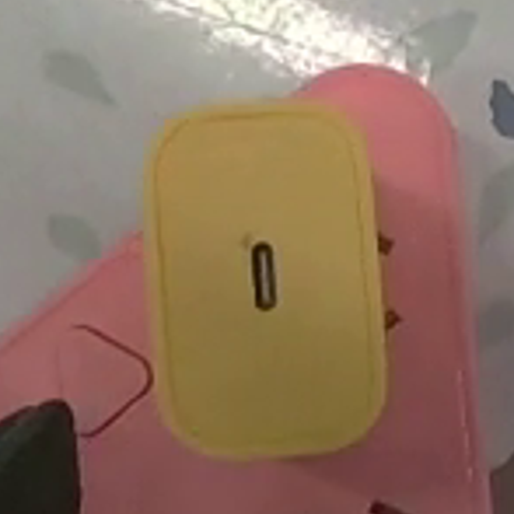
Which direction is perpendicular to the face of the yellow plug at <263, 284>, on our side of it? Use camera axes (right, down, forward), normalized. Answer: x=-0.12, y=-0.03, z=-0.99
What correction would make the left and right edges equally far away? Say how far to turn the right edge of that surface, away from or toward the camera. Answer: Turn it away from the camera by 7 degrees
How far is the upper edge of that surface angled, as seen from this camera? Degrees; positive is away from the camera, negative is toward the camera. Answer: 1
